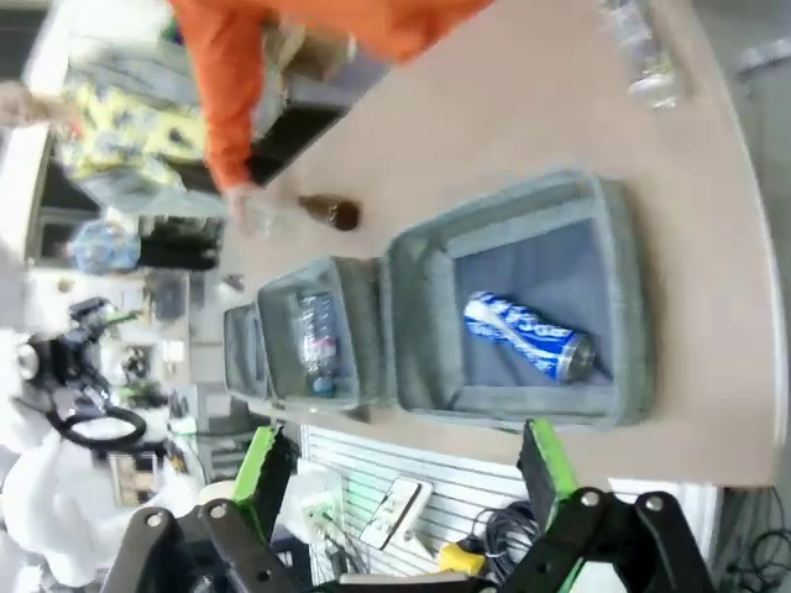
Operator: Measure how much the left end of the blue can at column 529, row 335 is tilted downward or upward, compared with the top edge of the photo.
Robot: up by 28°
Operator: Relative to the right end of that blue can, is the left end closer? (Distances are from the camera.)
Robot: no
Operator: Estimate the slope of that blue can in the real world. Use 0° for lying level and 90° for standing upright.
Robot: 0°
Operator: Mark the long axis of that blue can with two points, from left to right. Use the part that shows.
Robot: column 467, row 303 and column 591, row 368
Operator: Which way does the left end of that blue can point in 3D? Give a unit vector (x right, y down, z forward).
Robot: [-0.58, -0.34, 0.74]
